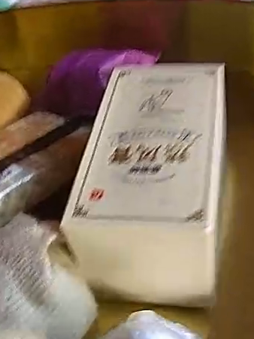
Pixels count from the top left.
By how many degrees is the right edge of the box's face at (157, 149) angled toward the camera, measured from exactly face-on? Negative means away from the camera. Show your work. Normal (right, down, forward): x=-0.18, y=-0.69, z=-0.70
Result: 11
